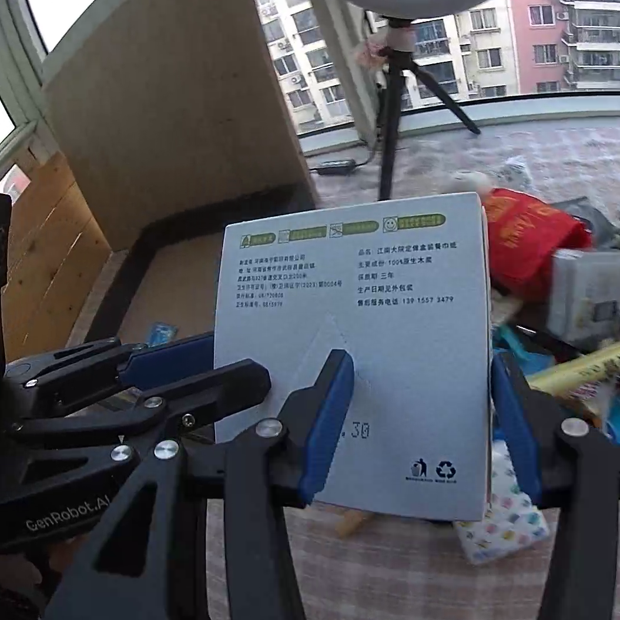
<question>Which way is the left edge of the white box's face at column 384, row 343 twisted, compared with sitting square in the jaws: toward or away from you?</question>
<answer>away</answer>
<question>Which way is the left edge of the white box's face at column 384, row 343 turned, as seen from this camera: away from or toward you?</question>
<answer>away</answer>
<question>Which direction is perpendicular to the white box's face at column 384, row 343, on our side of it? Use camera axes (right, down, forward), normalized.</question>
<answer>(-0.51, -0.14, -0.85)</answer>
